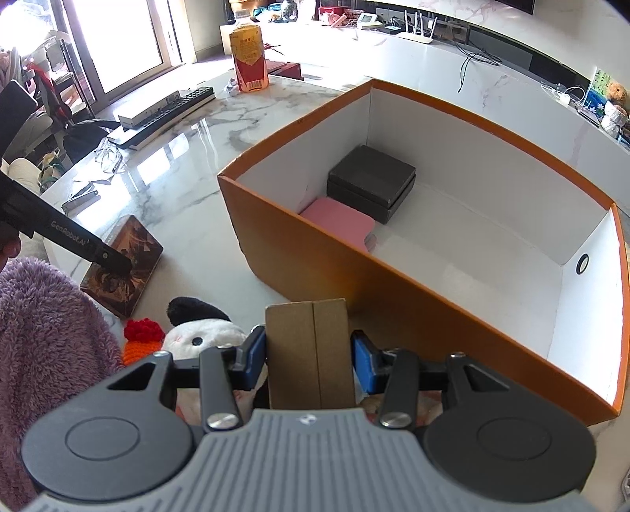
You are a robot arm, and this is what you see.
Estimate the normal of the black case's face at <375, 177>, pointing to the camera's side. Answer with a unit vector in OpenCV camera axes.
x=-0.03, y=-0.57, z=-0.82
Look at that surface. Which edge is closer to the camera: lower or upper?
Lower
